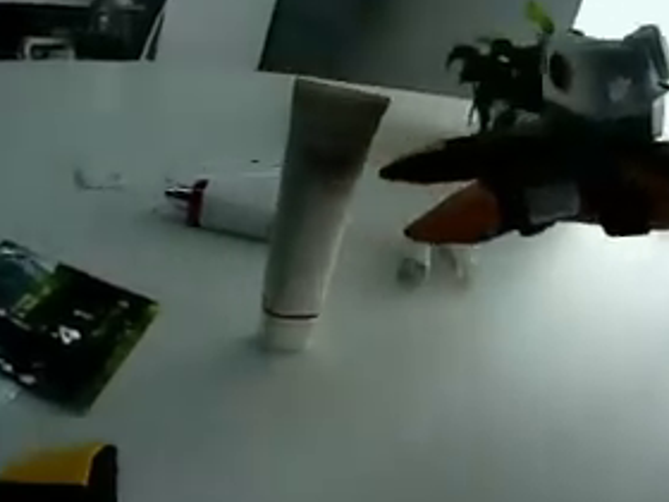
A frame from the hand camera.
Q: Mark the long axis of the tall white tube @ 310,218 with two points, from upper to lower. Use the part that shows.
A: 342,86 and 283,351
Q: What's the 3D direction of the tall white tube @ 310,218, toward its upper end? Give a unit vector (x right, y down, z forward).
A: [0.22, -0.87, -0.45]
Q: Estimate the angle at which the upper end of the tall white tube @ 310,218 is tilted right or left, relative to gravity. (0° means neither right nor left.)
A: Left by 2°.
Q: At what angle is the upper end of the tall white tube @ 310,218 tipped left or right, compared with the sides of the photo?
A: Right by 13°.
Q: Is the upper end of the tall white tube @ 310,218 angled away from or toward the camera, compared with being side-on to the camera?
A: Toward the camera.
